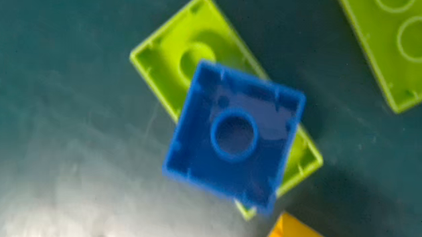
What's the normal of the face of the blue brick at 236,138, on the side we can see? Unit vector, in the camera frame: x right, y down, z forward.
x=-0.07, y=0.05, z=-1.00
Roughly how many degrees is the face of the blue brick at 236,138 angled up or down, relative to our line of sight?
5° down
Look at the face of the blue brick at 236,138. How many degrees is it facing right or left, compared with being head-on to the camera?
1° left
